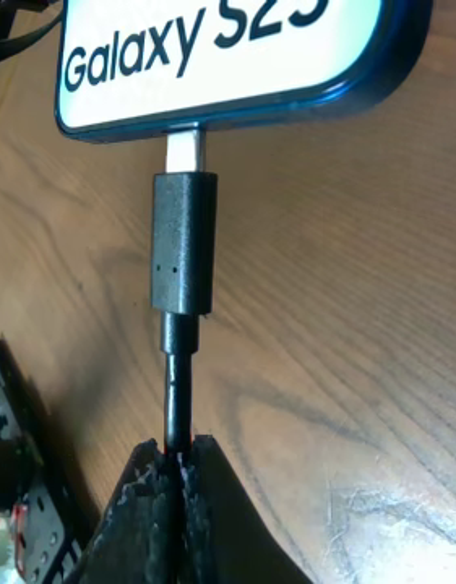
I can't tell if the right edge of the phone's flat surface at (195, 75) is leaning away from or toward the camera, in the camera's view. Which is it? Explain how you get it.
Normal (right, down, forward): x=-0.66, y=0.03, z=-0.75
Result: toward the camera
